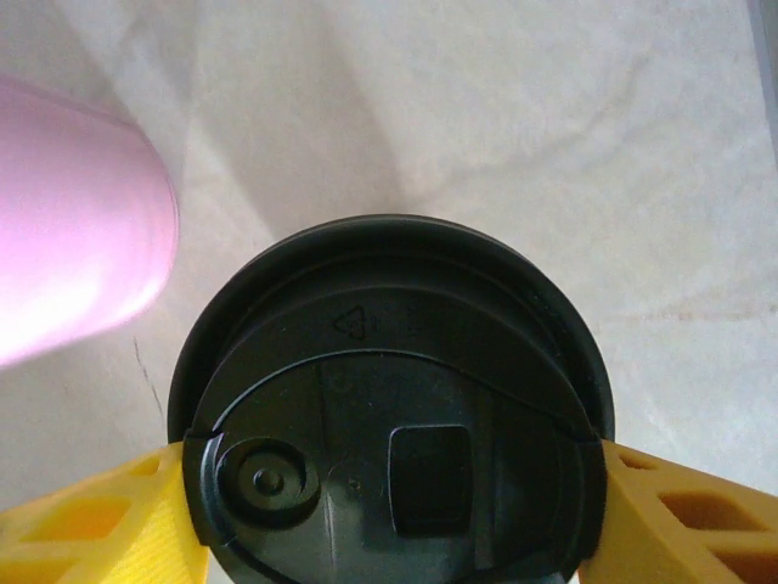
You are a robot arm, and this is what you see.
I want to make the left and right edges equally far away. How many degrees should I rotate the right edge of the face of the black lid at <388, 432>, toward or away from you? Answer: turn it away from me by 2 degrees
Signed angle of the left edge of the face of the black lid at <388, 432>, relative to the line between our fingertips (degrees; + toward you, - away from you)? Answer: -2
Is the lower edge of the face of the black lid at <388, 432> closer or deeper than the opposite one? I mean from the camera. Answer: deeper
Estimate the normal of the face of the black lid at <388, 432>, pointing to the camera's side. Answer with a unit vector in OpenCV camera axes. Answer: (-0.04, 0.13, -0.99)
